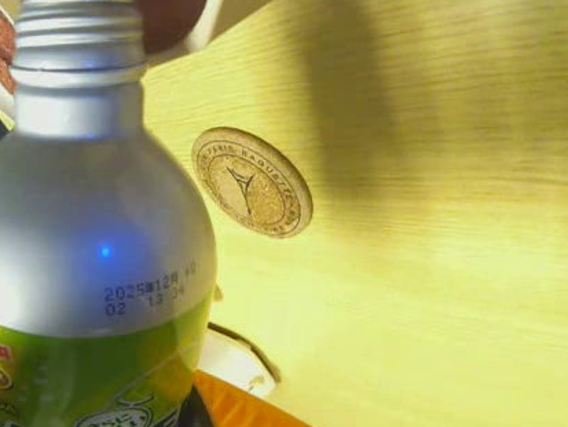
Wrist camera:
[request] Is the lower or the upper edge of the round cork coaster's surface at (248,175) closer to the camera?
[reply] the upper edge
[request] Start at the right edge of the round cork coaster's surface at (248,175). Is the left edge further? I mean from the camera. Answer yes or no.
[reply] yes
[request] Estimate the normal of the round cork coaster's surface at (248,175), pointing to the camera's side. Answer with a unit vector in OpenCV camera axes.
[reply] x=-0.52, y=0.58, z=-0.63
